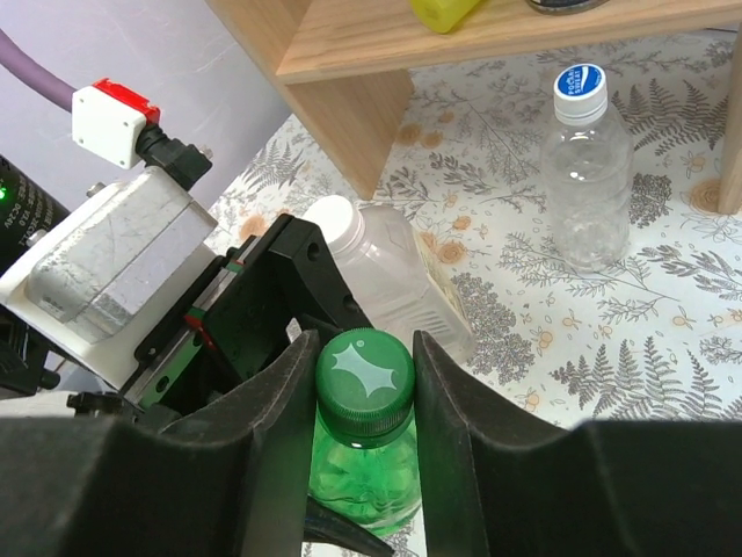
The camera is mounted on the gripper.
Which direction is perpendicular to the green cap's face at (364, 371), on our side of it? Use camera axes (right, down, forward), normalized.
(-0.04, -0.57, -0.82)

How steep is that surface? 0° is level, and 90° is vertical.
24°

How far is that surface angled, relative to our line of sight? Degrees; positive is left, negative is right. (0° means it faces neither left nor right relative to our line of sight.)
3

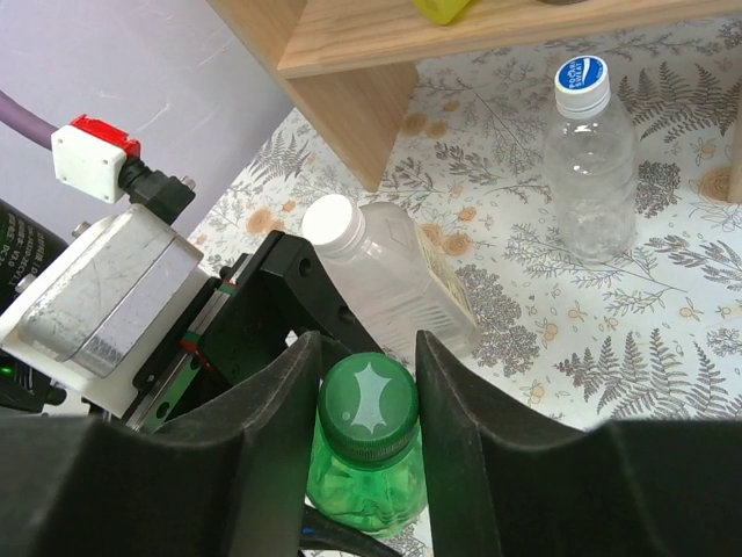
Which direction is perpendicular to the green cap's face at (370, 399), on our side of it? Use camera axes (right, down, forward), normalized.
(-0.01, -0.48, -0.88)

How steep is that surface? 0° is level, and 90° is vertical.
26°

